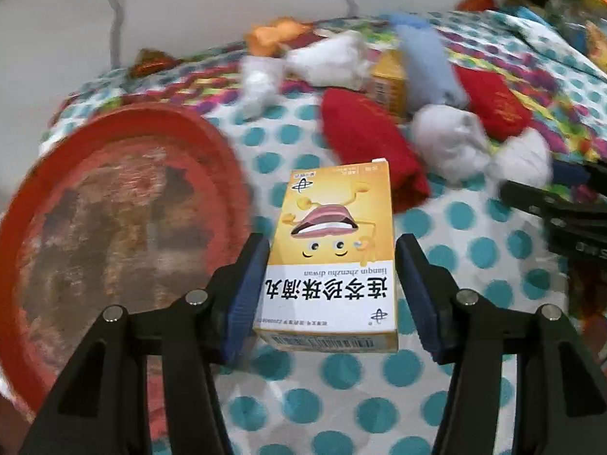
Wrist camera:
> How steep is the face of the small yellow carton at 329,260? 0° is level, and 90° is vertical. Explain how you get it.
Normal (right, down, forward): x=-0.26, y=-0.51, z=-0.82
Up: x=-0.13, y=-0.45, z=-0.88
Result: 9 deg
